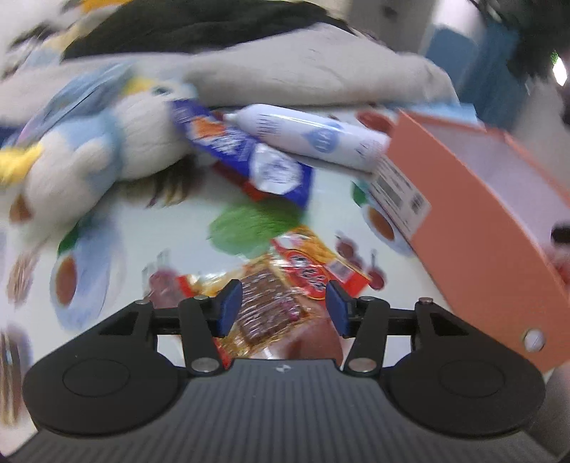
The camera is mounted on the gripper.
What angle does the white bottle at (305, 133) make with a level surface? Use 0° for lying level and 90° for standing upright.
1 degree
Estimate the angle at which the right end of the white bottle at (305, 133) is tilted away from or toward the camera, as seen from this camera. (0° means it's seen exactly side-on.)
0 degrees
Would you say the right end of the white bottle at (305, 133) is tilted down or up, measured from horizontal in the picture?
Down
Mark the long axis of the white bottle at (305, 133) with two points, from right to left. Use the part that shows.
(384, 158) and (224, 114)
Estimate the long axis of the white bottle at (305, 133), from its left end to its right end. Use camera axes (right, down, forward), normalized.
(0.96, 0.27, 0.03)
